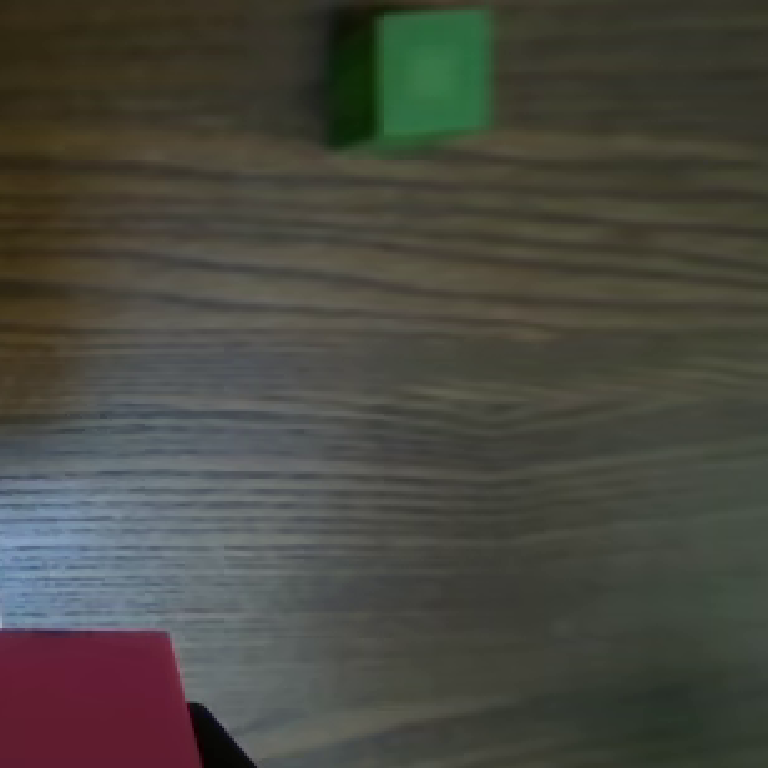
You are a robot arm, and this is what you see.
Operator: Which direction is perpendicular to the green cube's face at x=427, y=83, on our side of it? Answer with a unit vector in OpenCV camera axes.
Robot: (0.49, 0.08, -0.87)
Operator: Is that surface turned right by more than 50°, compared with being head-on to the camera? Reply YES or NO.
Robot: NO
